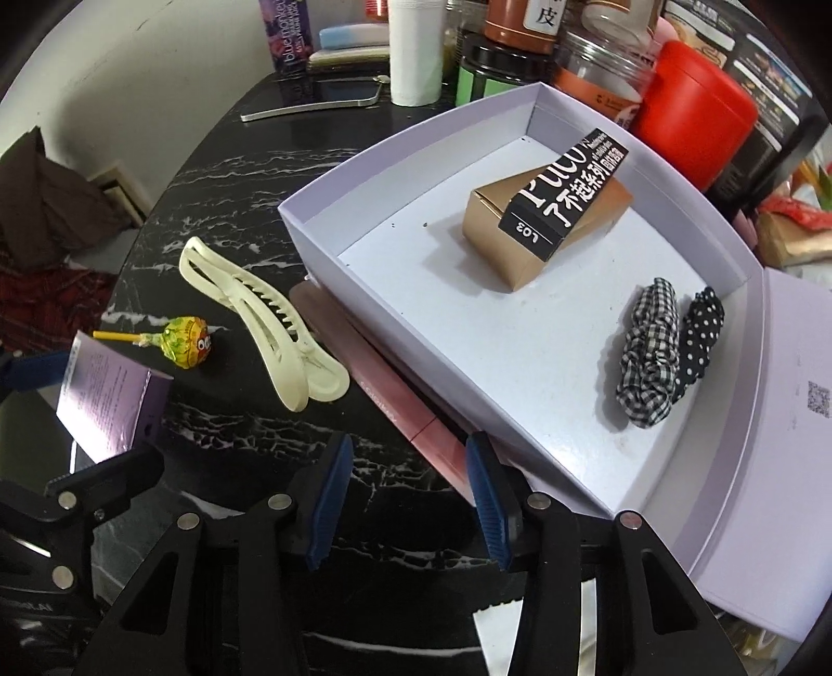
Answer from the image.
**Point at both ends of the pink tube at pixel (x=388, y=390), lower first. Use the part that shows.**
(x=482, y=493) and (x=298, y=284)

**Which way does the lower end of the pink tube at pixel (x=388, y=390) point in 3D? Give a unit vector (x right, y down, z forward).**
(0.67, 0.70, -0.27)

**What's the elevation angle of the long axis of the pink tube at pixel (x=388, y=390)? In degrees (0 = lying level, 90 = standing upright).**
0°

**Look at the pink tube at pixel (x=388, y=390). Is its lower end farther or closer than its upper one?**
closer

